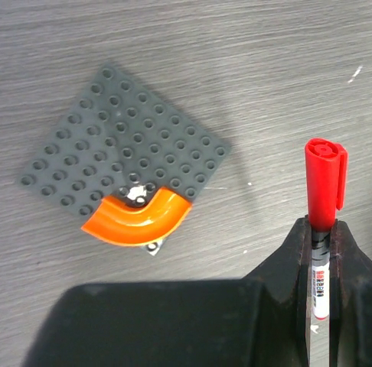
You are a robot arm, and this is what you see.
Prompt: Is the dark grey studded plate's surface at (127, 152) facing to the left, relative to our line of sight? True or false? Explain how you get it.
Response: Normal (right, down, forward): (-0.09, 0.16, -0.98)
Result: True

